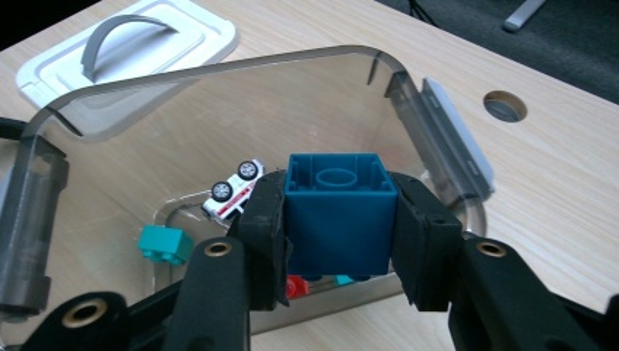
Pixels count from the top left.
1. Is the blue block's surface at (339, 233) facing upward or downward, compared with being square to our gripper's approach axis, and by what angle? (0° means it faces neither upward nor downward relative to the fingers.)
1° down
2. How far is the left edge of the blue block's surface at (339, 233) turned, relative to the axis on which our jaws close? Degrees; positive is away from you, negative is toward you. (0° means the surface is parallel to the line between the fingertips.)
4
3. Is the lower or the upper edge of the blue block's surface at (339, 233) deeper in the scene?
lower
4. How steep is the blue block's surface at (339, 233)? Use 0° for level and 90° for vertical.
49°
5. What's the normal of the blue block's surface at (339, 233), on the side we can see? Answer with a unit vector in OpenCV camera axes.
x=-0.06, y=0.32, z=-0.95
